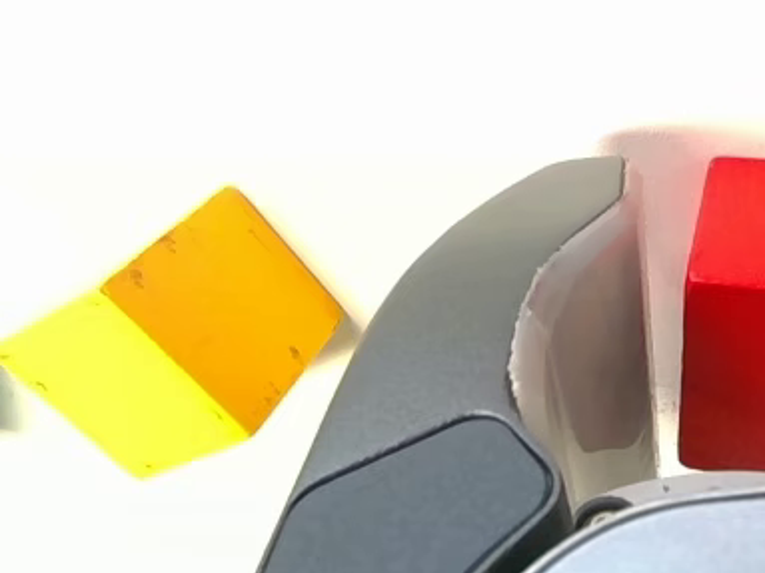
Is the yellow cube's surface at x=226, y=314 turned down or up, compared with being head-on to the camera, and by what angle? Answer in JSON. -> {"direction": "up", "degrees": 21}
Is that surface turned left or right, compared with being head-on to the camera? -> right
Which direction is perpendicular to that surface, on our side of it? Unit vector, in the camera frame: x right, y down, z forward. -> (0.68, -0.31, -0.66)
